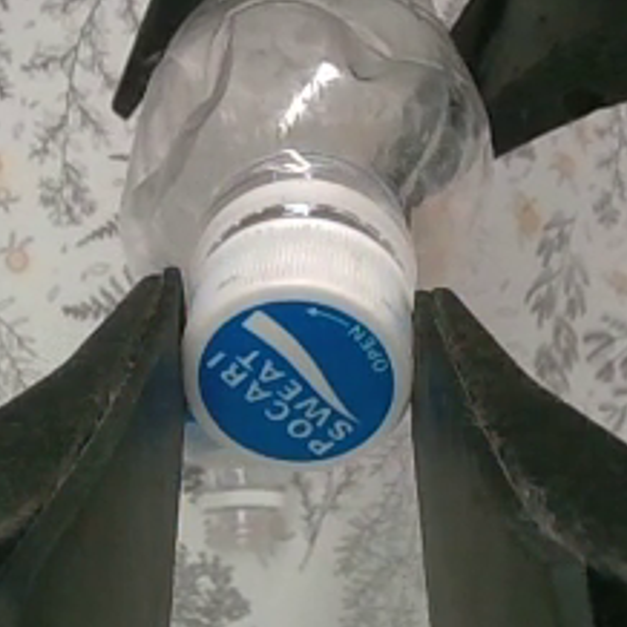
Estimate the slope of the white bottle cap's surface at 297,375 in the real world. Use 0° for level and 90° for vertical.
57 deg
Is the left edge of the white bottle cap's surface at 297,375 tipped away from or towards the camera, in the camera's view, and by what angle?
1 deg away
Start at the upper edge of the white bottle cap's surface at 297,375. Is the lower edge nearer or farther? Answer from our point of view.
farther
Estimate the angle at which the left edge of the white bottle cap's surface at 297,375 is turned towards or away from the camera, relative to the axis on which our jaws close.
0 deg
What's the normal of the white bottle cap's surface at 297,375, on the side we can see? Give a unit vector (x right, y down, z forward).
x=0.00, y=0.54, z=-0.84
